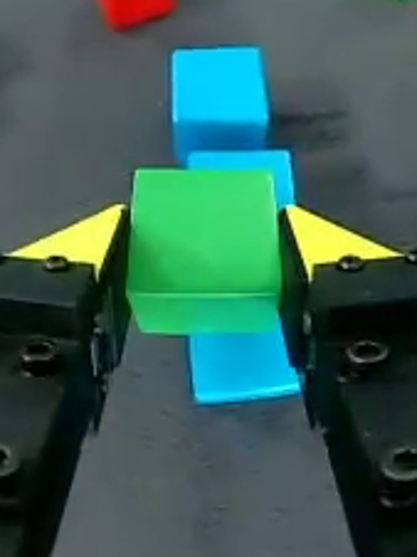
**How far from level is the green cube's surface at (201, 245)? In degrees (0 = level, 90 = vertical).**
2 degrees.

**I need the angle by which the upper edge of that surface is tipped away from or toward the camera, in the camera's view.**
23 degrees away from the camera.

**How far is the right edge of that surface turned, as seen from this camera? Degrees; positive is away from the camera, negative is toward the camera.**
-1

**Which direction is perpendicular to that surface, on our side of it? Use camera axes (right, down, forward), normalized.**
(0.00, -0.33, -0.95)

